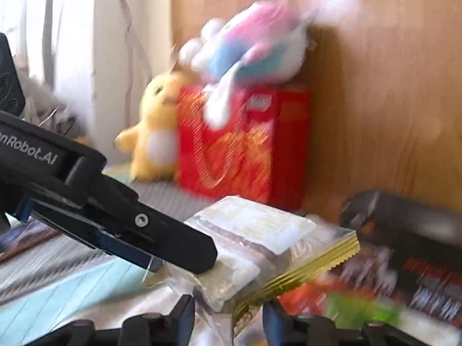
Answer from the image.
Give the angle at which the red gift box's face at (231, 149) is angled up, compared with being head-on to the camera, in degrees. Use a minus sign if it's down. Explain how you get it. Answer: Normal (right, down, forward): (-0.67, 0.15, -0.73)
Result: -7
